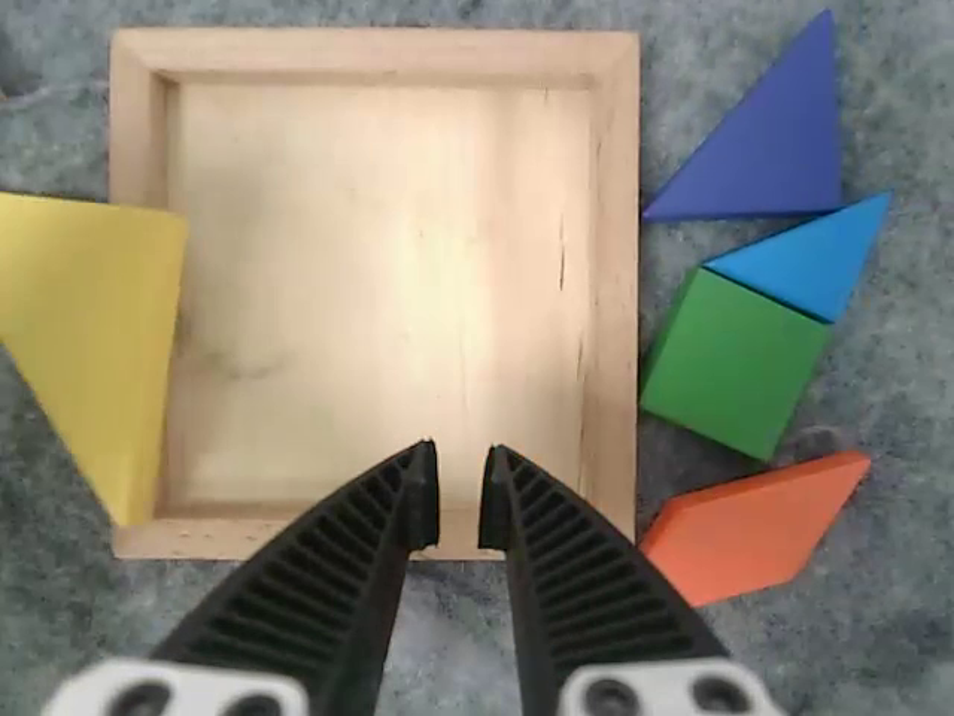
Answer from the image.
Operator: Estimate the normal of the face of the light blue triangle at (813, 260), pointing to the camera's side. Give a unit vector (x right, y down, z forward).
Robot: [0.01, 0.02, -1.00]
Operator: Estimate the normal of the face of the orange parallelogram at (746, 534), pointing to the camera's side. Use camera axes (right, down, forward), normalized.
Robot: [0.06, 0.12, -0.99]
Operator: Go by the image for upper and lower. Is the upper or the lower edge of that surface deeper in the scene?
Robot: lower
